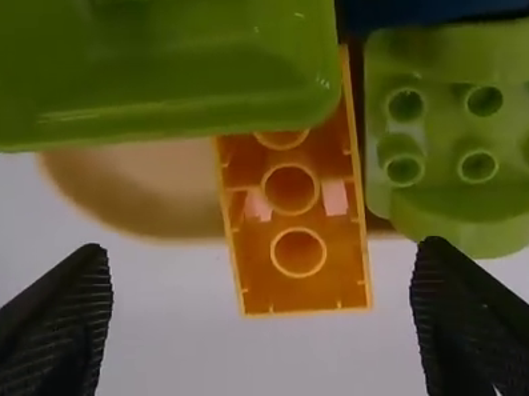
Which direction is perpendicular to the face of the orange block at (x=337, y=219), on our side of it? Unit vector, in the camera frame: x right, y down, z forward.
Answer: x=-0.09, y=0.41, z=-0.91
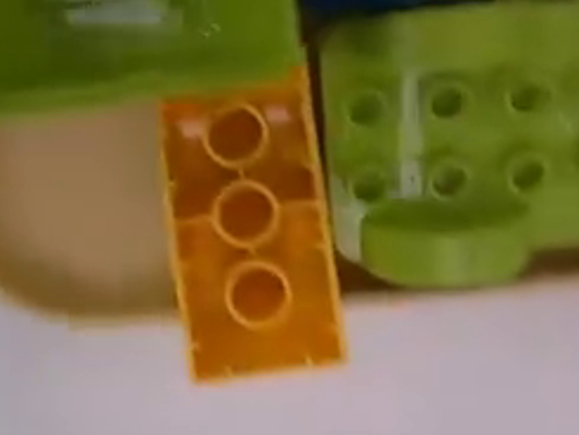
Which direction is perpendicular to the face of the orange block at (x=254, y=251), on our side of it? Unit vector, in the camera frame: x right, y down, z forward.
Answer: x=0.07, y=0.11, z=-0.99
